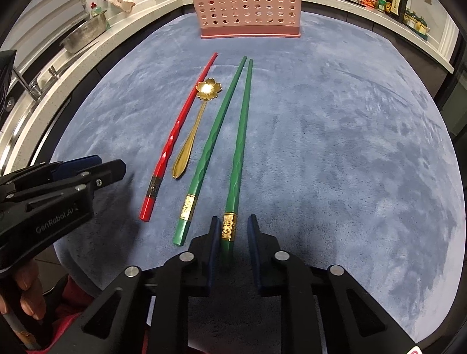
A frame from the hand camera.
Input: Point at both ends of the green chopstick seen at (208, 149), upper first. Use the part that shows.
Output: (245, 56) and (178, 245)
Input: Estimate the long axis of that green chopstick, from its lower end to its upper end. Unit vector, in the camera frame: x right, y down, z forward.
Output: (0.23, -0.89, 0.38)
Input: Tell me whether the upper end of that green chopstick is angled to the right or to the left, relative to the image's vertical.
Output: To the right.
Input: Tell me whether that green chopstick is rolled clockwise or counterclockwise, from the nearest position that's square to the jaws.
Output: Clockwise.
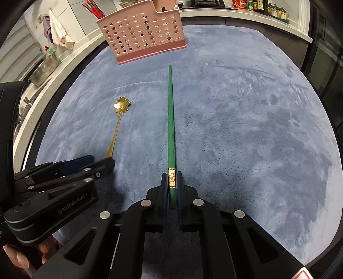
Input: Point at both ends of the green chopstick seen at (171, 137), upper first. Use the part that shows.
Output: (170, 65) and (172, 209)
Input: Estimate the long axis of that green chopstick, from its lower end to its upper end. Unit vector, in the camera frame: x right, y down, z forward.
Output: (-0.02, -0.86, 0.51)
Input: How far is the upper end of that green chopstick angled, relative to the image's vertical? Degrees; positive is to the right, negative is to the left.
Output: -1
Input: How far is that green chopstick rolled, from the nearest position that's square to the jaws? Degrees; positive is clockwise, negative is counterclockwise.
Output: -2
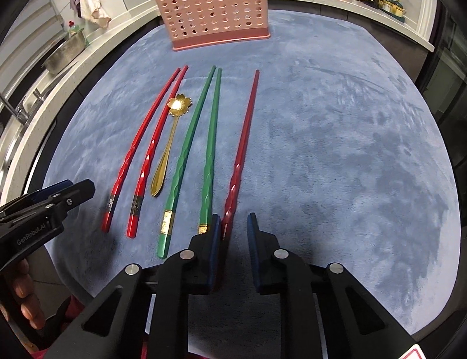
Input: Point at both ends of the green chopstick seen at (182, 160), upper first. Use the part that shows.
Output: (214, 65) and (161, 258)
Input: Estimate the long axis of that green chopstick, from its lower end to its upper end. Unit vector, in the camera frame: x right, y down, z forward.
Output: (0.13, -0.91, 0.38)
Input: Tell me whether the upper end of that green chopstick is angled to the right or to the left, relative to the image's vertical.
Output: To the right.
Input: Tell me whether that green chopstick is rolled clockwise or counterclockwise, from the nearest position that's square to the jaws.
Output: Clockwise.
